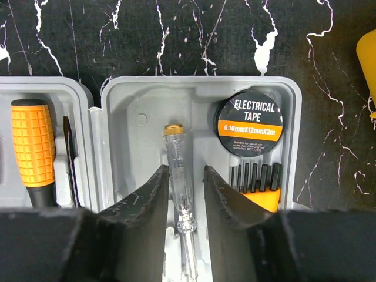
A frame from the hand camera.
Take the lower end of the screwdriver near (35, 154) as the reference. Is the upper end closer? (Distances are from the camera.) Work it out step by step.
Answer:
Ends: upper (29, 98); lower (41, 208)
Axis, lower to upper (right, down, forward): x=0.05, y=-0.97, z=-0.22
Result: Yes
